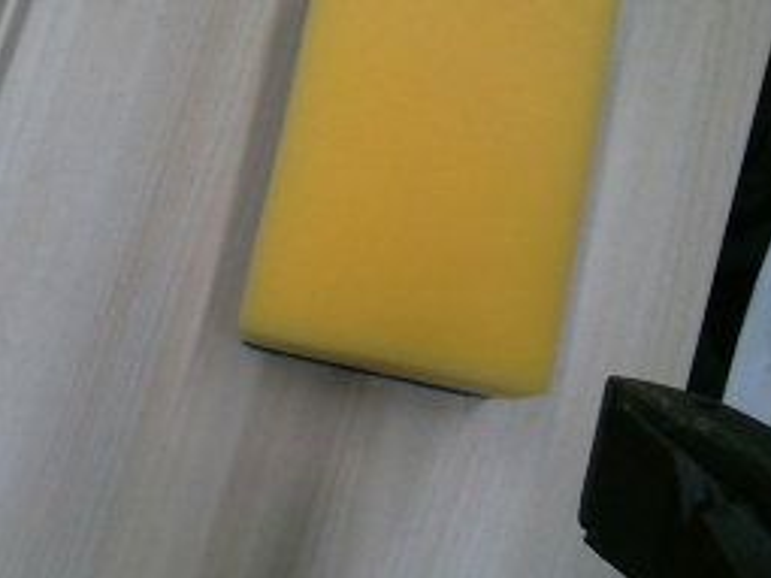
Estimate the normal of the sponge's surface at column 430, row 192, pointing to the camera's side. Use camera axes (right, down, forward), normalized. (0.19, -0.19, -0.96)
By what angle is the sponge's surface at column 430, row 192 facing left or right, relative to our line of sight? 15° right
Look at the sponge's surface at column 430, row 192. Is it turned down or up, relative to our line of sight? Up
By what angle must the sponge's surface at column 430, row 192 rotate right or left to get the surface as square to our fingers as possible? Turn it 5° right
